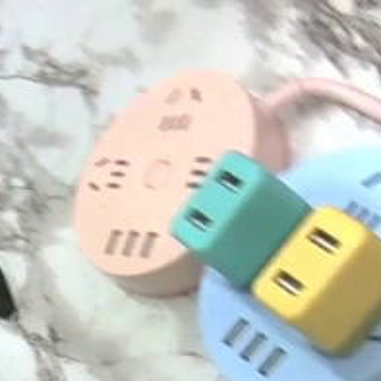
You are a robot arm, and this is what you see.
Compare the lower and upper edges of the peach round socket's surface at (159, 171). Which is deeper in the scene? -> The upper edge.
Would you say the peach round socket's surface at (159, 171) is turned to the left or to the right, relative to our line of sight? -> To the left.
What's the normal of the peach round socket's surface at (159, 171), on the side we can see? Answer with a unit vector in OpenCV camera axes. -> [-0.57, -0.44, -0.70]
